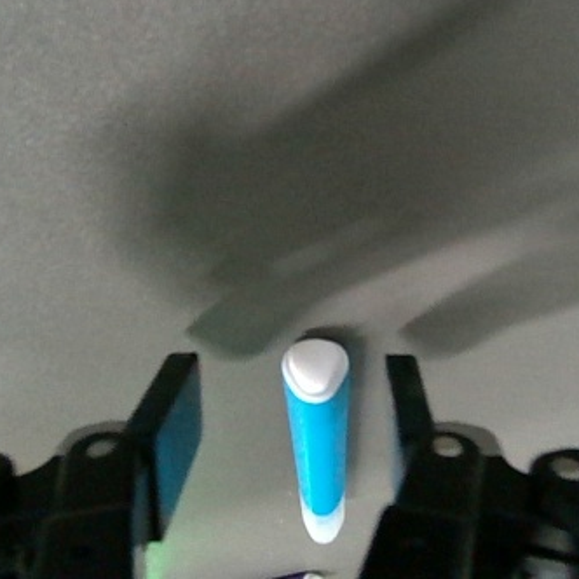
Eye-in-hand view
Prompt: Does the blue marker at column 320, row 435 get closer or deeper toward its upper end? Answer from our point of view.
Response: closer

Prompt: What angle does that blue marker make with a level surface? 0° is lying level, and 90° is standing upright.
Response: 4°

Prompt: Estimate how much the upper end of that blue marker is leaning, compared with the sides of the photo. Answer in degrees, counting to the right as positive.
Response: -3

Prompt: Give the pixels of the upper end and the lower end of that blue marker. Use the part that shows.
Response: column 315, row 338 and column 325, row 543

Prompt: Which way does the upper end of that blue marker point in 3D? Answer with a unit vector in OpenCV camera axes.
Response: [-0.06, -0.59, -0.80]

